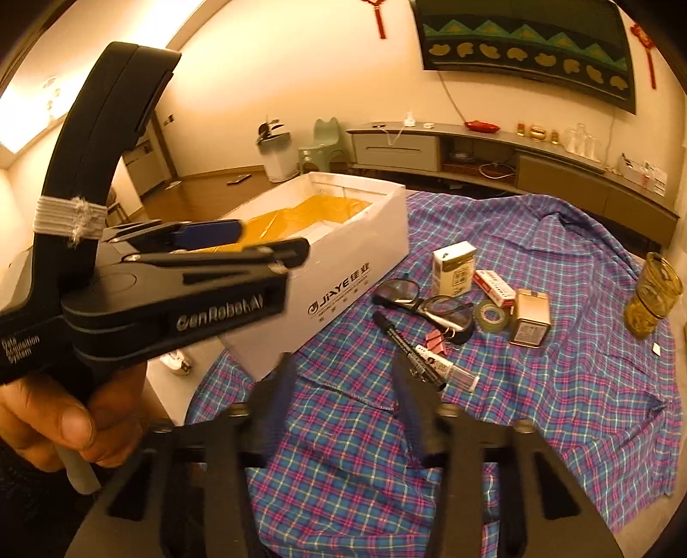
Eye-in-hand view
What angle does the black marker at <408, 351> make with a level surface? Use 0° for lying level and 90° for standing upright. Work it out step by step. Ends: upper <374, 312>; lower <442, 389>
Axis, lower to upper (right, down, forward): [-0.40, -0.45, 0.80]
Up: [-0.19, -0.75, -0.63]
Result: 5°
